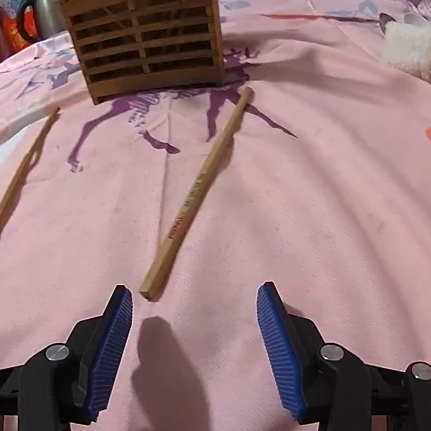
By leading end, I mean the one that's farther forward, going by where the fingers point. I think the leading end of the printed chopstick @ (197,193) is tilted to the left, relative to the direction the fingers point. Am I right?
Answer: no
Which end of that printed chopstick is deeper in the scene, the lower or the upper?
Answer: the upper end
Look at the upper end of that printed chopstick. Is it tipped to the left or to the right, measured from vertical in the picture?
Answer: to the right
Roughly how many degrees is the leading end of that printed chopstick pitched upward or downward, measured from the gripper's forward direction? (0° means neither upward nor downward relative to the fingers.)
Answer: 35 degrees upward
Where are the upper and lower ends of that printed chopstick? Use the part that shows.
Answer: (250,88) and (145,298)
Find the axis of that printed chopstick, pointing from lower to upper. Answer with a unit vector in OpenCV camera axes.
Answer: (0.31, -0.72, 0.62)
